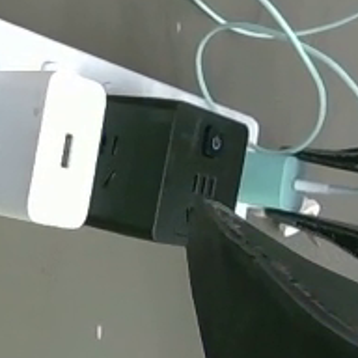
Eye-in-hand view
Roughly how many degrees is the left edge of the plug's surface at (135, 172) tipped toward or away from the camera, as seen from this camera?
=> 35° away from the camera
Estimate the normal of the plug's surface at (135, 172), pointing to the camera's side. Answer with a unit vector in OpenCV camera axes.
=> x=-0.52, y=-0.11, z=-0.85
